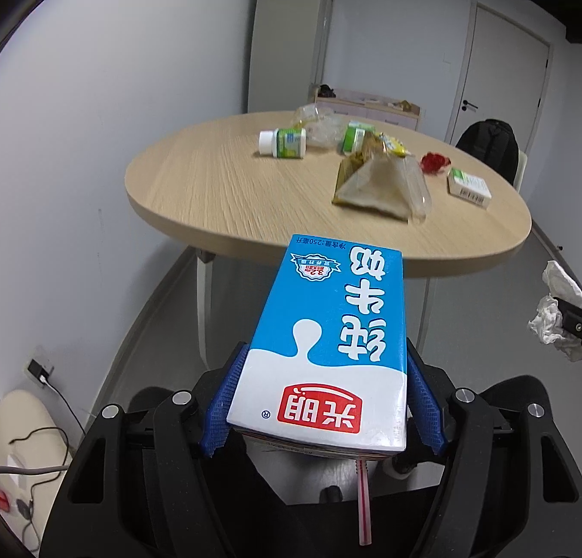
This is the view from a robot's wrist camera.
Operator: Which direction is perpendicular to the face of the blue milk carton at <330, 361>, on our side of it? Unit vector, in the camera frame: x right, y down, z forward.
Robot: (-0.02, -0.68, -0.73)
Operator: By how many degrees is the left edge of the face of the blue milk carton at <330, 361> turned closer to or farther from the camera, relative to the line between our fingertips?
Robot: Closer by 3 degrees.
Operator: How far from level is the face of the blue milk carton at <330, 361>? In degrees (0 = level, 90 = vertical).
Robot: 4 degrees.
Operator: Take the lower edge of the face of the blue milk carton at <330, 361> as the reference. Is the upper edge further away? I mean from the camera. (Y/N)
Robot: Y
